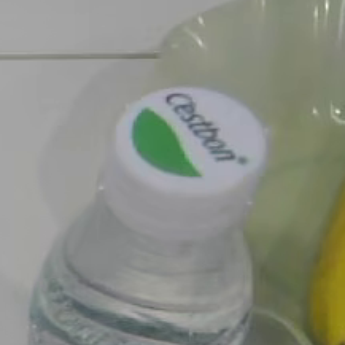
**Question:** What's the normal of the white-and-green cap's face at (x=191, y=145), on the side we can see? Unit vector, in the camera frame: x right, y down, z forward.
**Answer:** (0.14, -0.65, -0.74)

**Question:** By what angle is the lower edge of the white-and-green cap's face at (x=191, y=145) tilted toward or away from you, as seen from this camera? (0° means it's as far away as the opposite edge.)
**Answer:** Toward by 43 degrees

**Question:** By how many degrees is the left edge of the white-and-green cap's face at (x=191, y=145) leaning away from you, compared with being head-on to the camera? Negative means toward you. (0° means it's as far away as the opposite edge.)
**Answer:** -12

